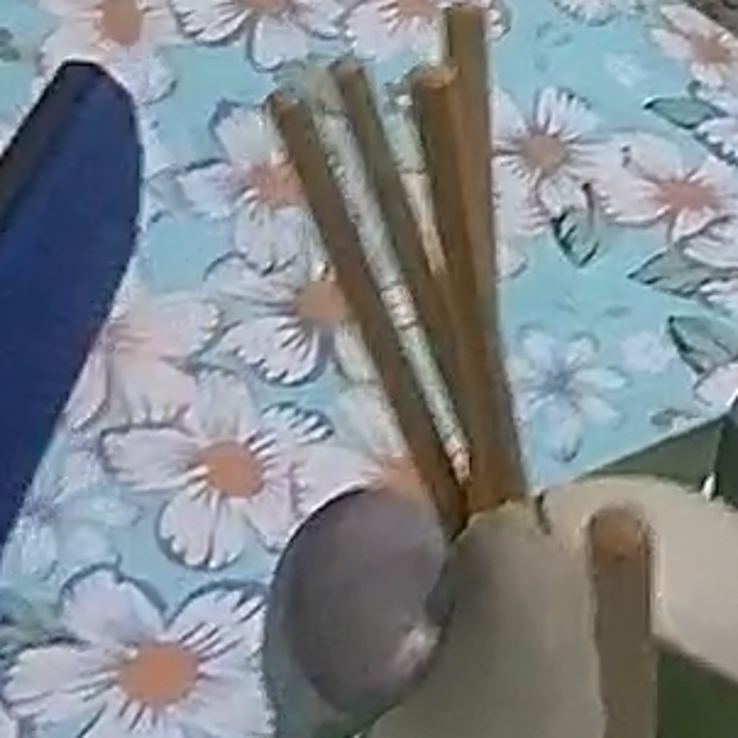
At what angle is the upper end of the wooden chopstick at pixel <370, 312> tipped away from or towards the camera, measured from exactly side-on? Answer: 28° towards.
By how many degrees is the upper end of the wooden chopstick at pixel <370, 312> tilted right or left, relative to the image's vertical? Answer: 22° left.
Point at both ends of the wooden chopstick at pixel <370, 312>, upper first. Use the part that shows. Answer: <283, 89> and <464, 531>
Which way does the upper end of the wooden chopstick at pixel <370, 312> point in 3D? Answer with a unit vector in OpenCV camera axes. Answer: (-0.32, -0.81, -0.50)
